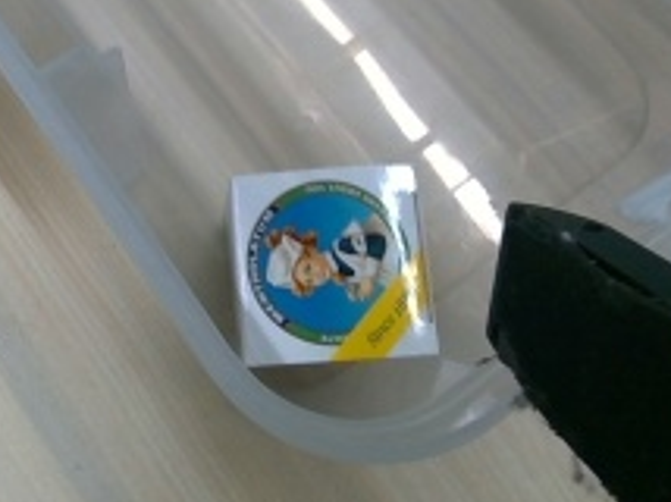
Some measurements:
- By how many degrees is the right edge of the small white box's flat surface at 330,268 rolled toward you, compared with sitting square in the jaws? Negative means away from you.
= 5
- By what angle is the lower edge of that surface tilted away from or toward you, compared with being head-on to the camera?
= 7 deg toward
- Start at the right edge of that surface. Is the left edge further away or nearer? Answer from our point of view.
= nearer
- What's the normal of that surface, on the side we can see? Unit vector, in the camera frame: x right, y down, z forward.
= [0.15, -0.14, -0.98]
